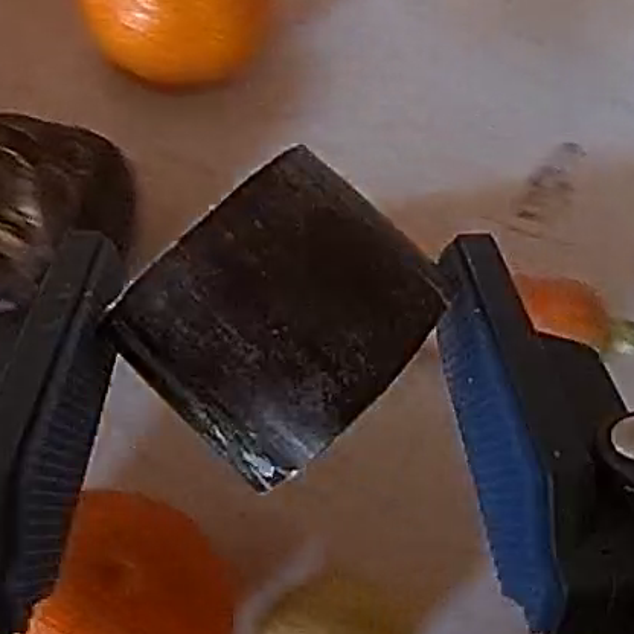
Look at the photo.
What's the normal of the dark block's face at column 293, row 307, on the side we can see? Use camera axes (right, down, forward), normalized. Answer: [0.09, -0.13, -0.99]
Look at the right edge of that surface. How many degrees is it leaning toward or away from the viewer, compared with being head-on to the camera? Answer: away from the viewer by 4°
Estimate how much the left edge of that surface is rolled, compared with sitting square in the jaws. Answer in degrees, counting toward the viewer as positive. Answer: 2
